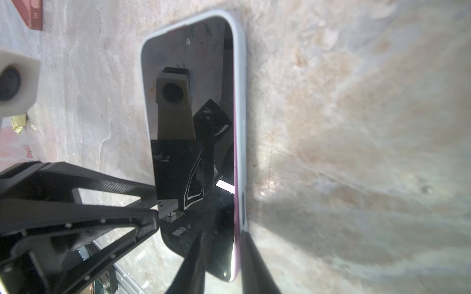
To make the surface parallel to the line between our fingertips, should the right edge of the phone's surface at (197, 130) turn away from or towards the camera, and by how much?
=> turn it away from the camera by 28°
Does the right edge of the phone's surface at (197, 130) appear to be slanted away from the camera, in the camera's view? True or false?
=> false
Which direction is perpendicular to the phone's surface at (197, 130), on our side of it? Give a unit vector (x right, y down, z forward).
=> [-0.40, 0.17, -0.90]
